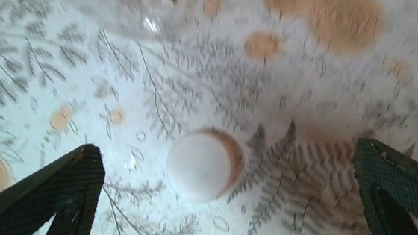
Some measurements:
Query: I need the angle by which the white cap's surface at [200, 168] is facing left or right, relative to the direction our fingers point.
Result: 11° left
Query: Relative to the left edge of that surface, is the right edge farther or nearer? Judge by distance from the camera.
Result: nearer
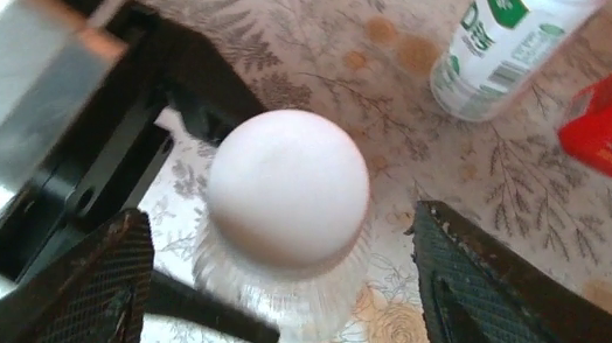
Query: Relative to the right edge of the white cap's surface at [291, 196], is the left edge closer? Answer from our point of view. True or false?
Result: true
